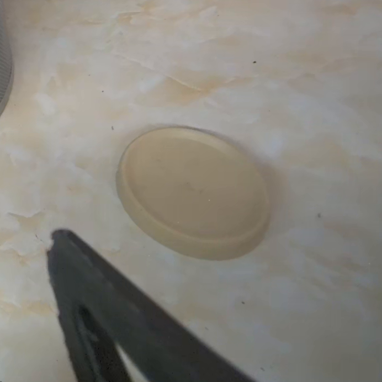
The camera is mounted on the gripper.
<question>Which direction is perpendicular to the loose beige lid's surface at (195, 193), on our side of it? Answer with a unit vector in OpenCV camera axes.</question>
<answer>[0.21, -0.40, -0.89]</answer>
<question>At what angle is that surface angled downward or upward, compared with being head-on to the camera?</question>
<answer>24° upward</answer>
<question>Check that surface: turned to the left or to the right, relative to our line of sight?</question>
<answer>to the right</answer>
